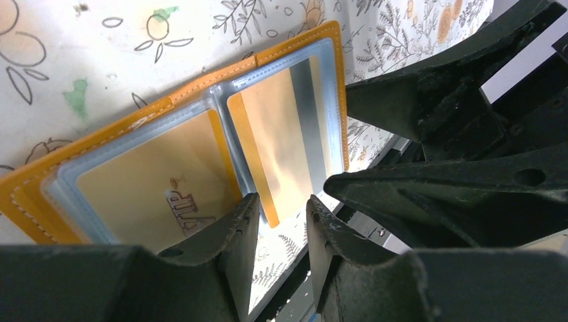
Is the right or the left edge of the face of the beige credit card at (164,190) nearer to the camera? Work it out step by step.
Normal (right, down, forward): x=0.72, y=0.30, z=-0.62
Result: Left.
